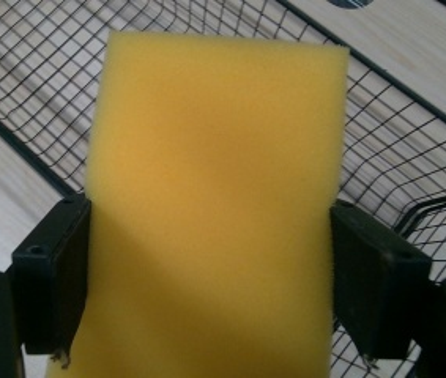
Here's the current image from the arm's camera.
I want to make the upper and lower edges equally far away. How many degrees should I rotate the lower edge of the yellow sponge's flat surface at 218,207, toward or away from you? 0 deg.
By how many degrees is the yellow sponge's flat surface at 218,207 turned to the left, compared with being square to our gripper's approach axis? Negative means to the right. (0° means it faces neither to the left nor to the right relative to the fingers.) 6
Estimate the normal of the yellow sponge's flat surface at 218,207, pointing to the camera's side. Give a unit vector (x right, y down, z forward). [0.07, -0.05, -1.00]
